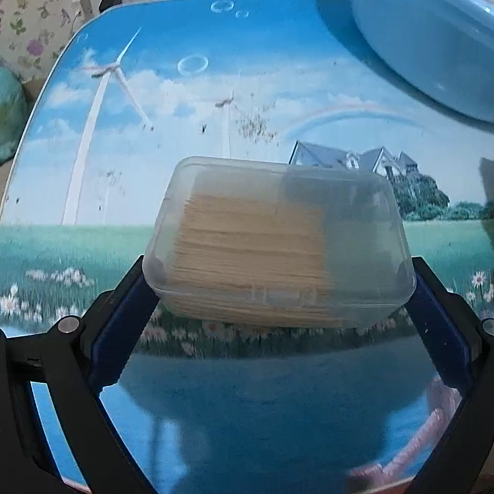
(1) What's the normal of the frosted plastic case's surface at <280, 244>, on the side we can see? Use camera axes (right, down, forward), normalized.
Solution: [0.06, -0.42, -0.91]
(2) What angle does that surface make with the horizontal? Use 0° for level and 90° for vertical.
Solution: 10 deg
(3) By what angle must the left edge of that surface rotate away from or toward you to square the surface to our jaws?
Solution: Turn it away from me by 8 deg
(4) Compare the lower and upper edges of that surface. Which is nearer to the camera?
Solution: Lower
